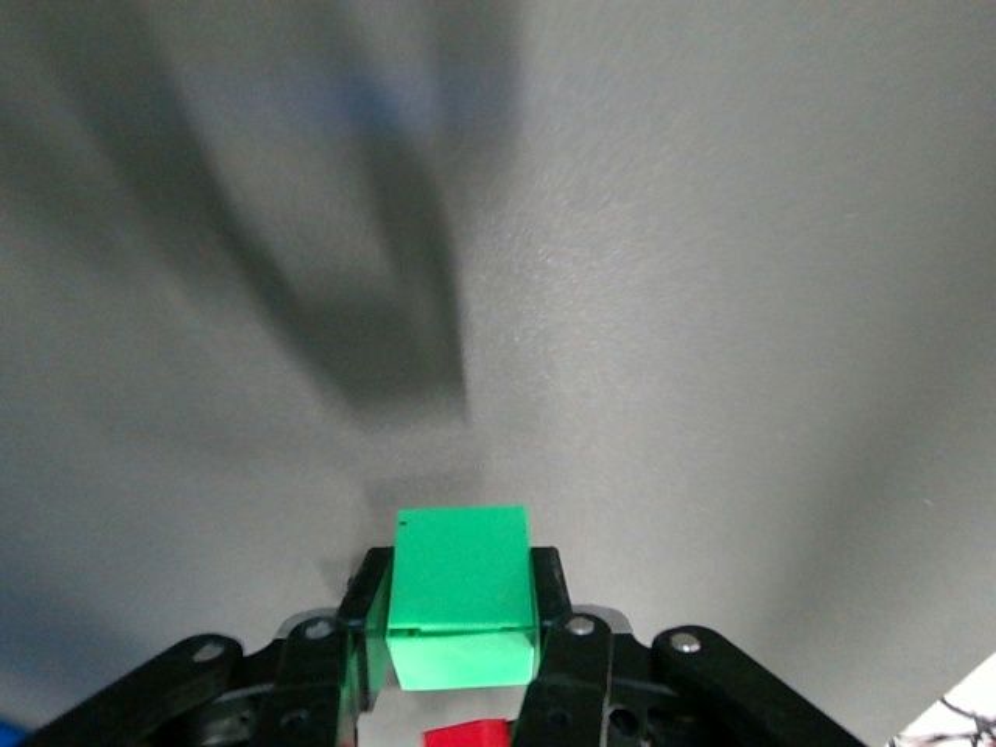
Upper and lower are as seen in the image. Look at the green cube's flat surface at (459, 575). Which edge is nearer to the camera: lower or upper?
Lower
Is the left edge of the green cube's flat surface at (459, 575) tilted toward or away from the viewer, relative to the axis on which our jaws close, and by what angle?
0°
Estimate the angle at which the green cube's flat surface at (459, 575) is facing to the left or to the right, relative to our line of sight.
5° left
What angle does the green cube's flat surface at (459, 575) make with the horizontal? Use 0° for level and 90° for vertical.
85°
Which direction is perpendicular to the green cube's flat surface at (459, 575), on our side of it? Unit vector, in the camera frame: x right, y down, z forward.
[-0.02, -0.79, -0.61]
